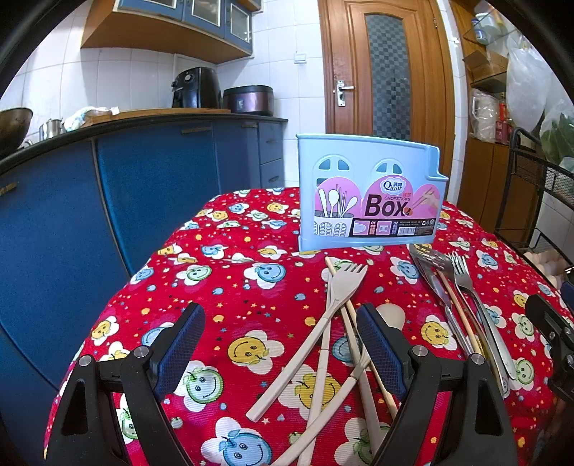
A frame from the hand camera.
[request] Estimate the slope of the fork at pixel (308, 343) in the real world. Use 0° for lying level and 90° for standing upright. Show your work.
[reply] Ends: lower (250, 420); upper (358, 260)
Axis, upper to lower (right, down, forward): x=-0.53, y=0.45, z=-0.72
Up: x=-0.03, y=-0.88, z=-0.48
Result: 2 degrees
